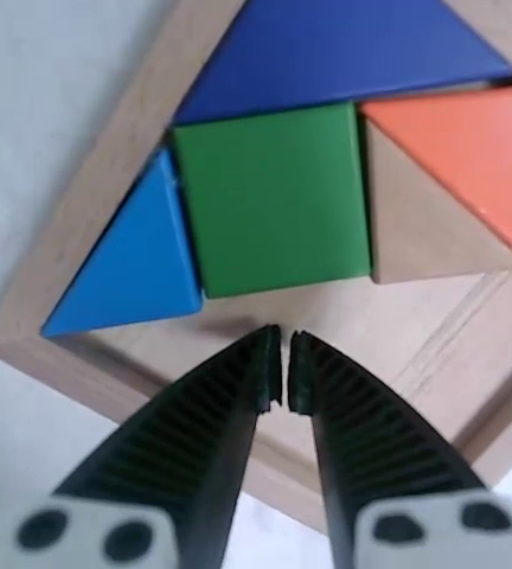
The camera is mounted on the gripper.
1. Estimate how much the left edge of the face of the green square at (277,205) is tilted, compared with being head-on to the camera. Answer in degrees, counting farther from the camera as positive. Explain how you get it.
Normal (right, down, forward): [-0.05, 0.29, -0.96]
Result: 1
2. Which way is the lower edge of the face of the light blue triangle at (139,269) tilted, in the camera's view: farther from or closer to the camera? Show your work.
Normal (right, down, forward): [-0.06, 0.27, -0.96]
Result: Farther
